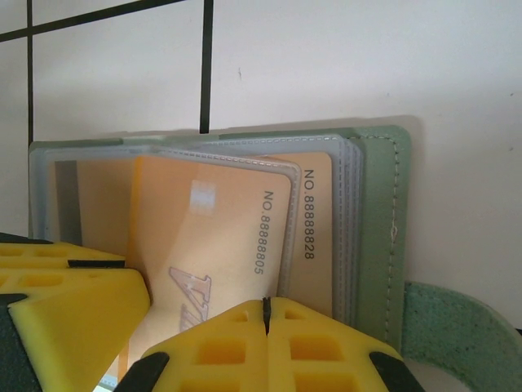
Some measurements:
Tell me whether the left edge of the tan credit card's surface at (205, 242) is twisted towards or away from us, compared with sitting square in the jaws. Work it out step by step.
Normal (right, down, forward): (-0.39, 0.03, -0.92)
Line between the fingertips: (1.00, -0.02, -0.01)
Result: Away from us
